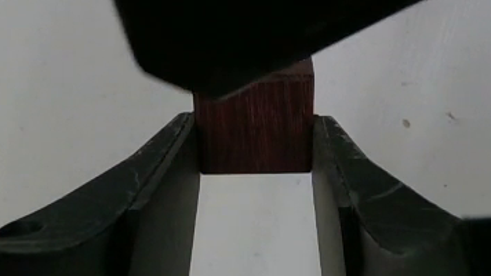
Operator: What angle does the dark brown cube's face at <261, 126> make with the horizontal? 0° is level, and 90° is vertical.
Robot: 22 degrees
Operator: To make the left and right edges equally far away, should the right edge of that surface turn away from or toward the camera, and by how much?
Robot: 0 degrees
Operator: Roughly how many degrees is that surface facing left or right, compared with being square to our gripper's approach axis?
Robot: Right by 2 degrees
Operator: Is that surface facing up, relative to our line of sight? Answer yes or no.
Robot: No
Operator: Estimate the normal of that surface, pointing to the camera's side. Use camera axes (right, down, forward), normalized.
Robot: (-0.03, 0.48, -0.87)
